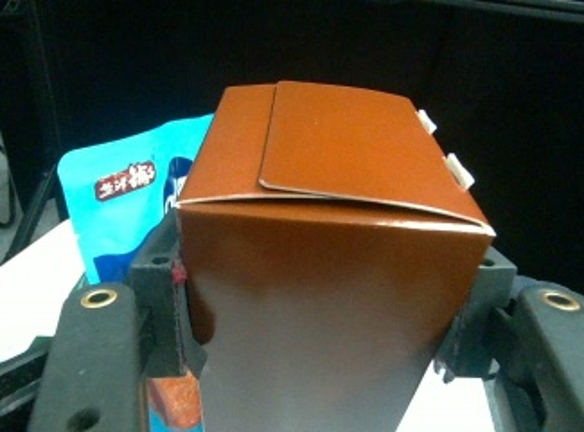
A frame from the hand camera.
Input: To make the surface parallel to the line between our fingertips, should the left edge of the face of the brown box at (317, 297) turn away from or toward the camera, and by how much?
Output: Turn it 3 deg toward the camera
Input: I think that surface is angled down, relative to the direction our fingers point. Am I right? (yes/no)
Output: Yes
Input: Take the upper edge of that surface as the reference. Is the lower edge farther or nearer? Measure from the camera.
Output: Farther
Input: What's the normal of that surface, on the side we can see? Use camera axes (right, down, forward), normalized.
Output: (0.01, 0.52, -0.85)
